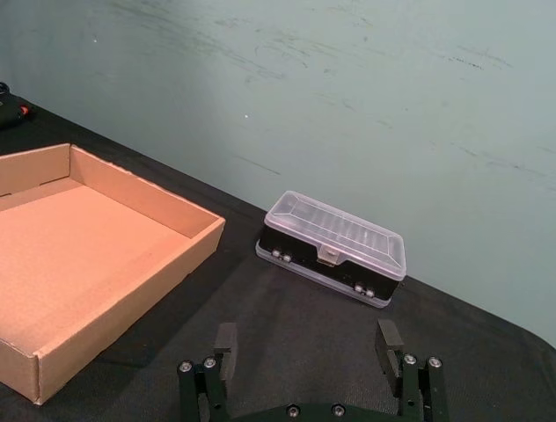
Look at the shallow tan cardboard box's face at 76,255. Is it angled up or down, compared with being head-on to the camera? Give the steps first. Normal (right, down, forward): [0.31, -0.84, -0.44]
Result: Up.
